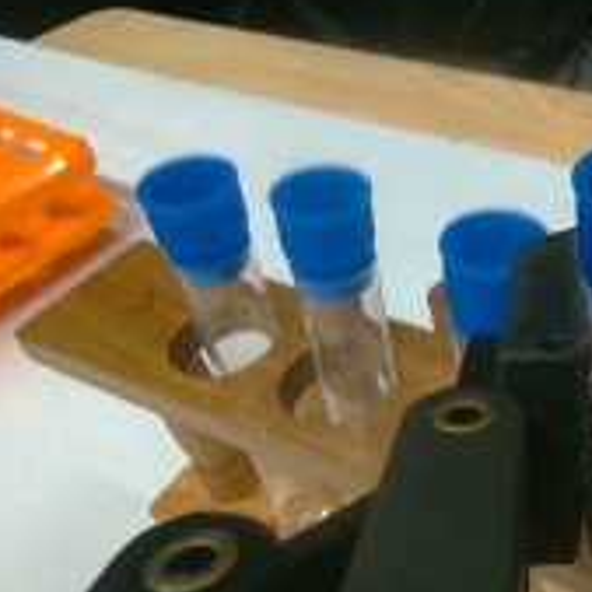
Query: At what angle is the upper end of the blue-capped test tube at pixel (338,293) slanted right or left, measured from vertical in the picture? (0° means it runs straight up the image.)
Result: left by 13 degrees
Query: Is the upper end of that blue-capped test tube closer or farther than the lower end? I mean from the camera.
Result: closer
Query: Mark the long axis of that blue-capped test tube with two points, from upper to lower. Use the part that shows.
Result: (310,167) and (366,417)
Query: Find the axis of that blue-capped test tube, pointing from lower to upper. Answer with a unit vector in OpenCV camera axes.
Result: [-0.20, -0.79, -0.58]
